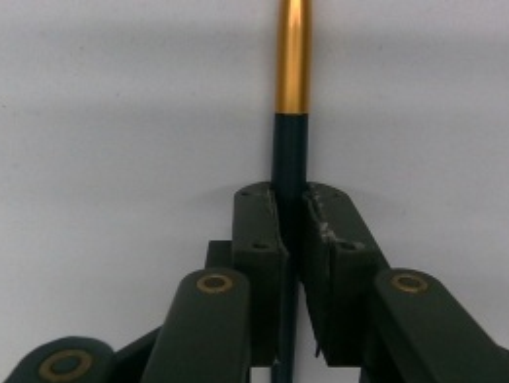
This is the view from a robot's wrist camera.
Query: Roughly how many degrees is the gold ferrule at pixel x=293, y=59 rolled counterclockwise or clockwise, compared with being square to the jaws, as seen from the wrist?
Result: CW by 2 deg
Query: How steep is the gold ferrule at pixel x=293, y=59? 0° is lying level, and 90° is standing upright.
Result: 2 deg
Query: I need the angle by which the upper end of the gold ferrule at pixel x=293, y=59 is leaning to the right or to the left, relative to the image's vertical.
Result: right by 3 deg
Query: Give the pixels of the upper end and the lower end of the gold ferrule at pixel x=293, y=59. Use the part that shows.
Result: x=297, y=0 and x=290, y=114
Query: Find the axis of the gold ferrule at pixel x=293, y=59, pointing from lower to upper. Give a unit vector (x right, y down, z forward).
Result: (0.03, -0.97, -0.25)
